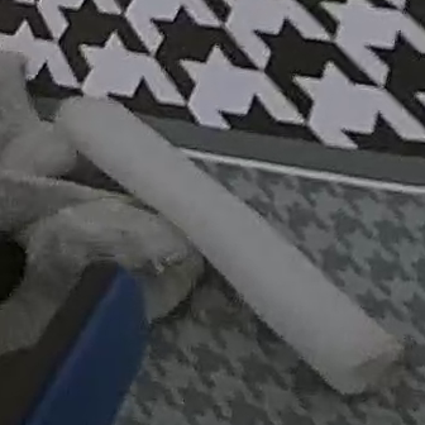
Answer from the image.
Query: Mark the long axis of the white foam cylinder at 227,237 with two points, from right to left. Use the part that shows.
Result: 388,374 and 74,91
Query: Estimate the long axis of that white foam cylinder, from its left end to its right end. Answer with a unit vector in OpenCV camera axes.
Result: [0.64, 0.58, -0.51]
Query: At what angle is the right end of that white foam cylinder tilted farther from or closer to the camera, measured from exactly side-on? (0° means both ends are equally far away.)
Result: closer by 31 deg
